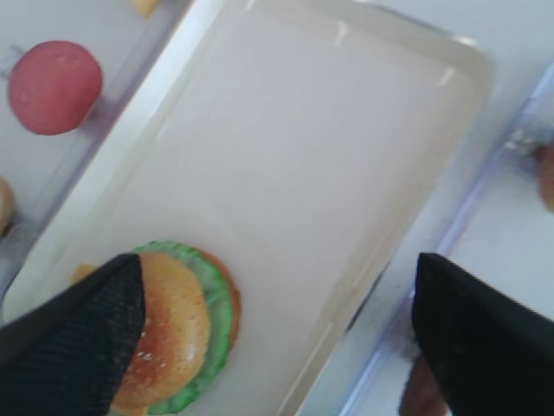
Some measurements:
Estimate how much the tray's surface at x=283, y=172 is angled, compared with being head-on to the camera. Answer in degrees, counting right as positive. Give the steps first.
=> Normal (right, down, forward): [-0.25, -0.15, -0.96]
Result: -14
